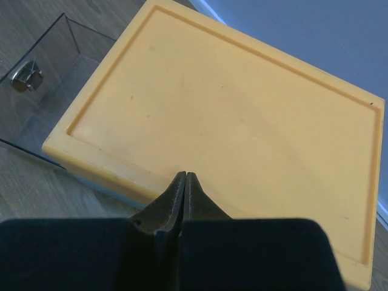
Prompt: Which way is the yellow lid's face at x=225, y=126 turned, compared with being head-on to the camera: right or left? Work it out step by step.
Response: Normal (right, down, forward): x=0.18, y=-0.35, z=-0.92
Result: right

